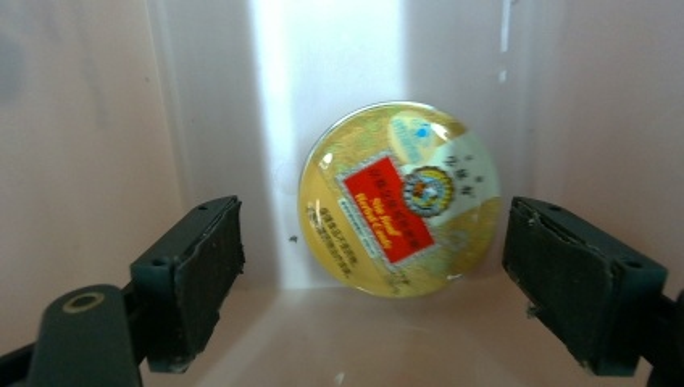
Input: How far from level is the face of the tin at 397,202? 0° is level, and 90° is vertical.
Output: 1°.
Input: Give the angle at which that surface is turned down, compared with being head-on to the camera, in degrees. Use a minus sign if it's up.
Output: 15
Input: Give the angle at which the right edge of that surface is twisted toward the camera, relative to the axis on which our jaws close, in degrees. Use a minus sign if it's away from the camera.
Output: 2
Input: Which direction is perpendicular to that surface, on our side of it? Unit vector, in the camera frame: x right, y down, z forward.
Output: (-0.02, 0.23, -0.97)
